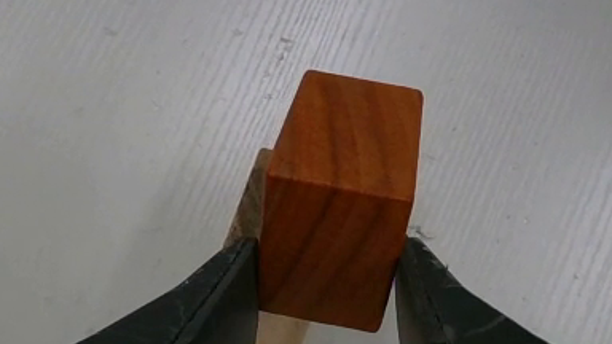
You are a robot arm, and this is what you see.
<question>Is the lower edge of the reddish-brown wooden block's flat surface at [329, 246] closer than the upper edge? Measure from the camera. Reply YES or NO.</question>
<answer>NO</answer>
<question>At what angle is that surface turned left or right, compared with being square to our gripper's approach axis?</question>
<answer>Left by 8 deg</answer>
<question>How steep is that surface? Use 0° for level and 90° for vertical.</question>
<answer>47 deg</answer>
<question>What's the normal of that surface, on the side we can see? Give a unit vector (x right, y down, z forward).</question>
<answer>[-0.18, 0.59, -0.78]</answer>
